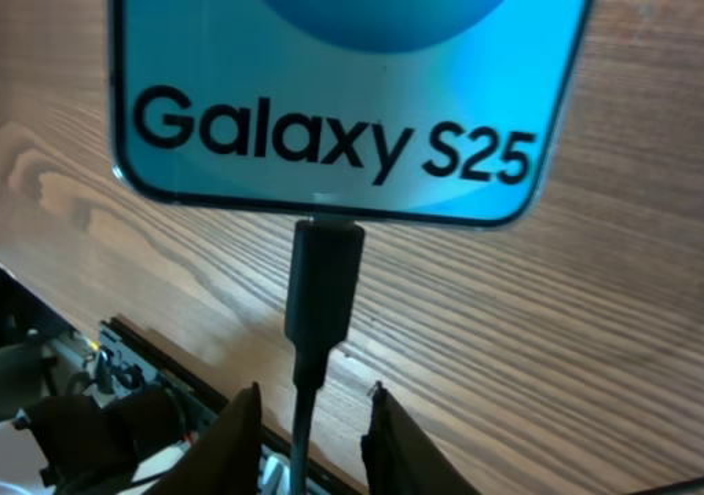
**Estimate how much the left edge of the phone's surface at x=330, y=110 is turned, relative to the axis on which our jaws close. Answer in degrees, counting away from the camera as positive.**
-7

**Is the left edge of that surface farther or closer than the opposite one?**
closer

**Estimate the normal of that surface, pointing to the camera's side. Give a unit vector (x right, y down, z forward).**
(0.18, 0.34, -0.92)

